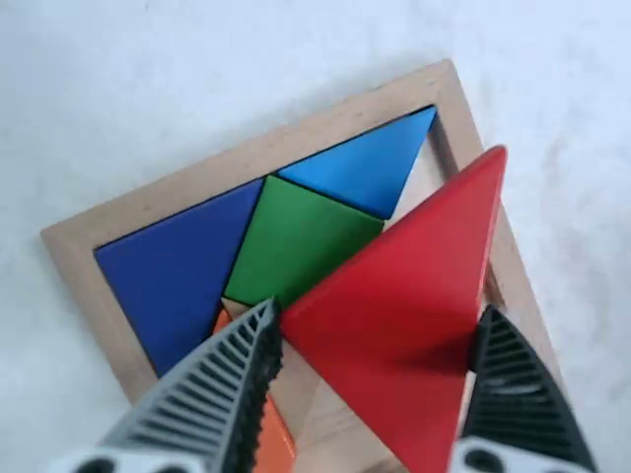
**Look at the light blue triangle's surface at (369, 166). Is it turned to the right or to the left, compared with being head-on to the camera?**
right

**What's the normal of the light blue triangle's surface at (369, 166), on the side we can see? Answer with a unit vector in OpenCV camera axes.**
[0.13, 0.07, -0.99]

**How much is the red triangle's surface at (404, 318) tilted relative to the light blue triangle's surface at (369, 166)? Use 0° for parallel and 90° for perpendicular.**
16 degrees

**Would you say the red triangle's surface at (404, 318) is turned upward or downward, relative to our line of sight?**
down

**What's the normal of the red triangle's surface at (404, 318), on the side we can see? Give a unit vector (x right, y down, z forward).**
[-0.03, 0.30, -0.95]

